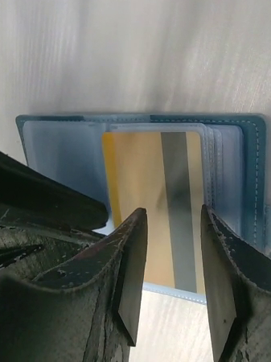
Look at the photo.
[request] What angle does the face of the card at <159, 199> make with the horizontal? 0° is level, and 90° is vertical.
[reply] 4°
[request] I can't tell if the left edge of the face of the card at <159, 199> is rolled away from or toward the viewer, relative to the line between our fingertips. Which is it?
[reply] away from the viewer
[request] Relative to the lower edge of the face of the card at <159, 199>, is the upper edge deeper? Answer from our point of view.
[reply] no
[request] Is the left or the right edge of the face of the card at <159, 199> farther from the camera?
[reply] the left edge
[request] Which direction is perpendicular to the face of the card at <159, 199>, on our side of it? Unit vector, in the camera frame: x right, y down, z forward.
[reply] x=-0.51, y=0.30, z=-0.81
